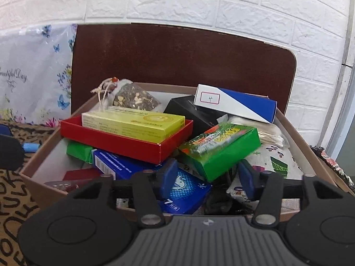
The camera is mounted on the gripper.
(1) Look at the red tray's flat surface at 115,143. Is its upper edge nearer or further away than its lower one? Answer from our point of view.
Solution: nearer
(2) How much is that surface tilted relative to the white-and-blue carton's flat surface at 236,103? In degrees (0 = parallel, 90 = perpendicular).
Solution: 14°
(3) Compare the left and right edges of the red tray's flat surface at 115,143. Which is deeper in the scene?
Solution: left
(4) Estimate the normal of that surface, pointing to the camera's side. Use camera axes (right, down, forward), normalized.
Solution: (-0.34, 0.22, -0.92)
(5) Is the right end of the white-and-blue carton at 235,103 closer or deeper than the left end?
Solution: closer
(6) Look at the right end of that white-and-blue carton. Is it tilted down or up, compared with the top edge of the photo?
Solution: down
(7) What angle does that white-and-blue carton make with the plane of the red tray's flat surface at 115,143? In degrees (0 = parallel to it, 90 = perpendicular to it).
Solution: 9°
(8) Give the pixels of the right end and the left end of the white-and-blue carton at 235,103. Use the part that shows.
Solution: 275,114 and 195,93
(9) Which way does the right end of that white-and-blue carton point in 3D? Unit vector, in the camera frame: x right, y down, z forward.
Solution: (0.86, 0.29, -0.42)
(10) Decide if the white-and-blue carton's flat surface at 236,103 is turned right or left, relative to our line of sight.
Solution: left
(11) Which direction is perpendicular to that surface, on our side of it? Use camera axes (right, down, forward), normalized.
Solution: (-0.44, 0.01, -0.90)
